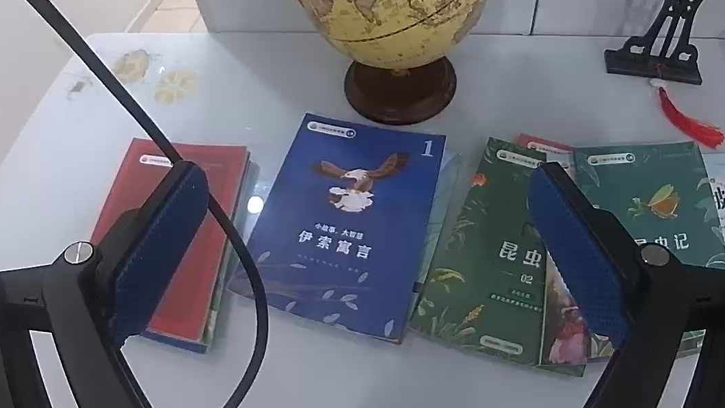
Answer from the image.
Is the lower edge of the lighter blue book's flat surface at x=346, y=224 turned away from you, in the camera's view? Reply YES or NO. NO
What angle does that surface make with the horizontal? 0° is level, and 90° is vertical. 0°.
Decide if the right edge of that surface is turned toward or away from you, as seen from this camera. Toward.
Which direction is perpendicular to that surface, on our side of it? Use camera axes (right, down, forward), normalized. (-0.10, -0.45, -0.89)
